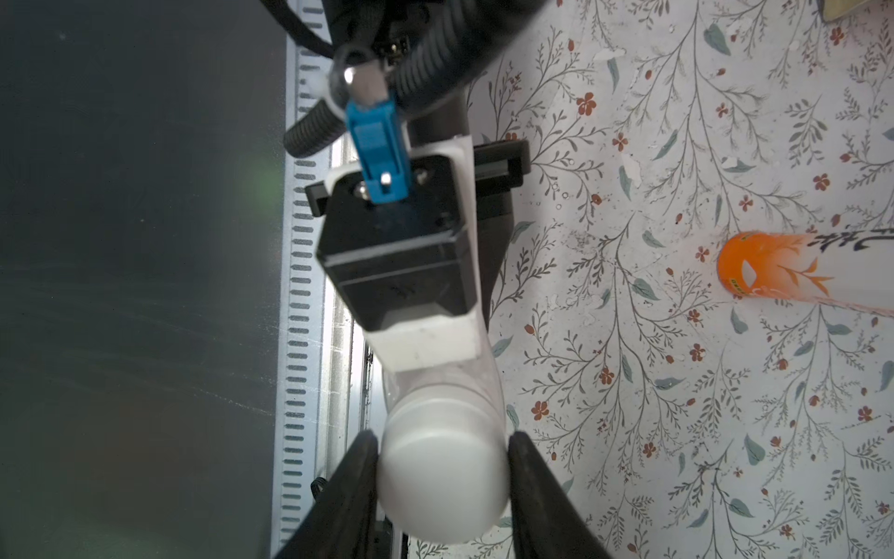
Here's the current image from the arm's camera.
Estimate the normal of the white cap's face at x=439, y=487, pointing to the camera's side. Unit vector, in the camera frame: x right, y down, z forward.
[-0.04, 0.18, -0.98]
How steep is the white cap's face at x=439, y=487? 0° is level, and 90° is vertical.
7 degrees
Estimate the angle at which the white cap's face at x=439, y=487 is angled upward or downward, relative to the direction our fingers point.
17 degrees upward
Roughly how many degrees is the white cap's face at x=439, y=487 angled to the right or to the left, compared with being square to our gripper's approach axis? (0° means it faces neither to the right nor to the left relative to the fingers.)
2 degrees to the left
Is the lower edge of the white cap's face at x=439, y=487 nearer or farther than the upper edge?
farther
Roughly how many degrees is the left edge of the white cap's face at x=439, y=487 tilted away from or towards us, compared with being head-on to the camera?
5 degrees away from us
